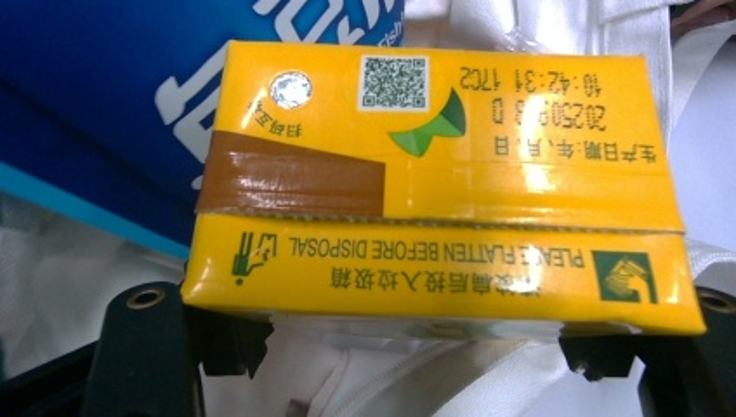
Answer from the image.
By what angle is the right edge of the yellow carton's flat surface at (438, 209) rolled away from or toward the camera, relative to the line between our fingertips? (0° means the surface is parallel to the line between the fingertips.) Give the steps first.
Normal (right, down, forward): (-0.03, -0.27, -0.96)
Line between the fingertips: (1.00, 0.00, 0.00)
Result: 2 degrees toward the camera
